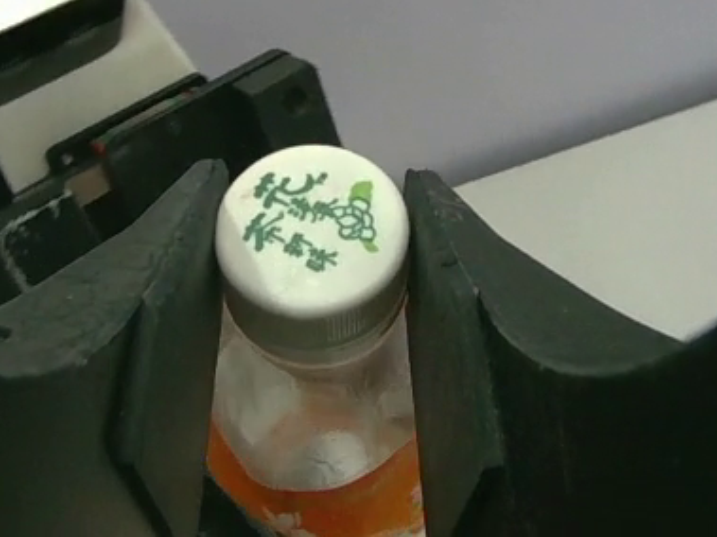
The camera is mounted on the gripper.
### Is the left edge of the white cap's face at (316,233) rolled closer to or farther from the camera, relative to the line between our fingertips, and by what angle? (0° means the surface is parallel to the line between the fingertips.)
3° farther from the camera.

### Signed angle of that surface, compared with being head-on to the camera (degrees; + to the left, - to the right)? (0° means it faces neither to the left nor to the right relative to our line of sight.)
4

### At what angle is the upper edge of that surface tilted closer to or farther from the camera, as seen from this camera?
29° farther from the camera.

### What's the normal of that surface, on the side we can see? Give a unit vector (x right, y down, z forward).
x=-0.02, y=-0.44, z=-0.90

